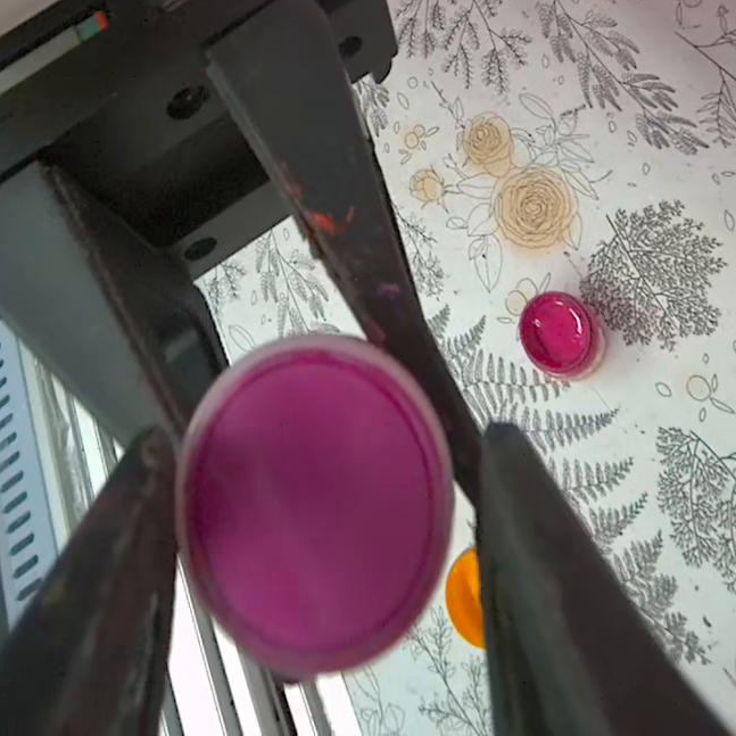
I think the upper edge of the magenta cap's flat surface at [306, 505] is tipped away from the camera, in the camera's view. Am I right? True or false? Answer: false
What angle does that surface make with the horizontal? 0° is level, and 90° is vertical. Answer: 23 deg
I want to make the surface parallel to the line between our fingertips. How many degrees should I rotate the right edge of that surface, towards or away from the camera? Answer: turn it away from the camera by 4 deg
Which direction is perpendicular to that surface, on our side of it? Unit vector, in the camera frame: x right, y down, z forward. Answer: (-0.02, 0.08, -1.00)
